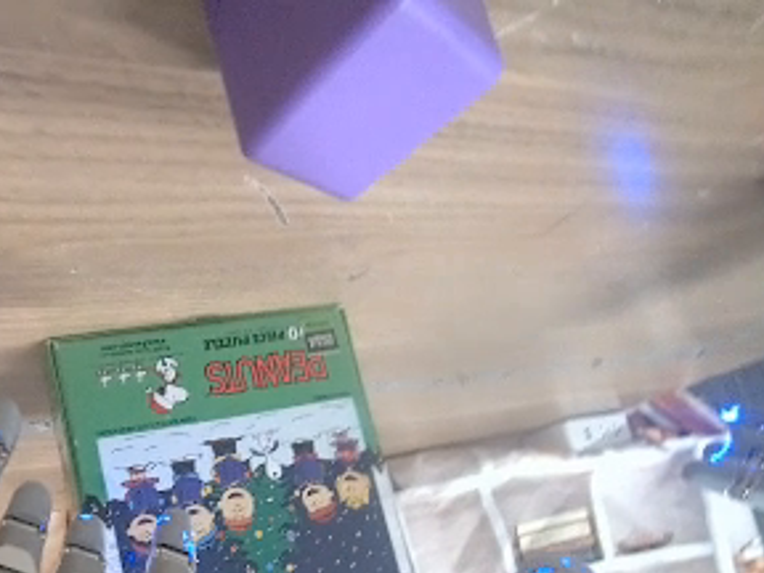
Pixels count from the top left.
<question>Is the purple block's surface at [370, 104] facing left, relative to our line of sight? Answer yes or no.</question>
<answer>no</answer>
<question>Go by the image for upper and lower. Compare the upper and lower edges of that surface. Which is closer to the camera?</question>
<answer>upper</answer>
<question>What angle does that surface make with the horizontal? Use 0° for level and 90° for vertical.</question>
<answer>4 deg</answer>
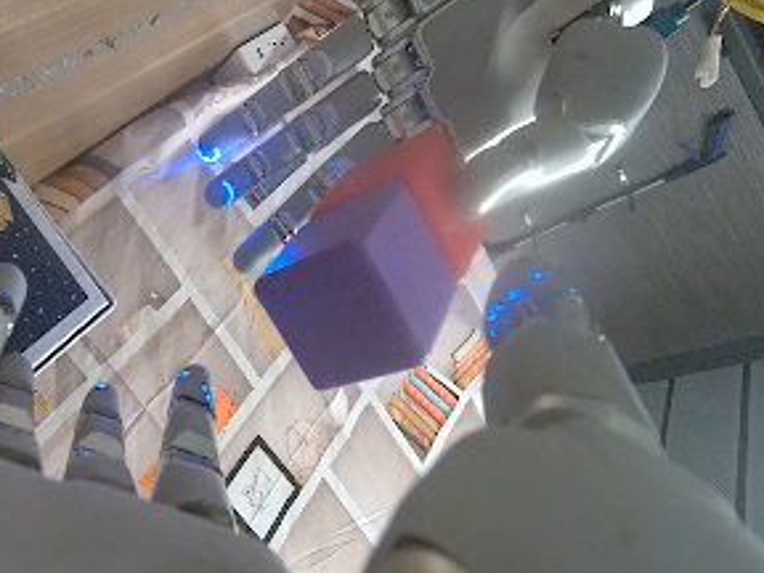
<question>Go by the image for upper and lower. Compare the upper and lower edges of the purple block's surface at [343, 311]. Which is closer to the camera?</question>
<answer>upper</answer>
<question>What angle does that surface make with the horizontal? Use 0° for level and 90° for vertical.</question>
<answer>89 deg</answer>
